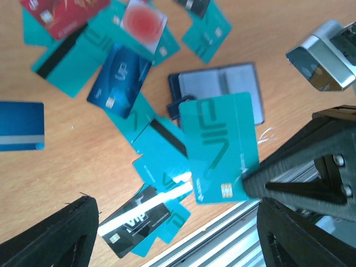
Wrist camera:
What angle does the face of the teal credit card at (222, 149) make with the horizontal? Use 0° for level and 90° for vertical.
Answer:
27 degrees
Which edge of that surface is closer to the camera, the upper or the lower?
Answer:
upper
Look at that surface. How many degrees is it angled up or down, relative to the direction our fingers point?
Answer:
up by 18 degrees
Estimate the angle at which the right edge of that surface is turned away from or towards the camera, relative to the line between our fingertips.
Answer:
towards by 1 degree
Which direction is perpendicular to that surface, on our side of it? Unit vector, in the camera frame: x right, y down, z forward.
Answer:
x=-0.03, y=0.15, z=-0.99
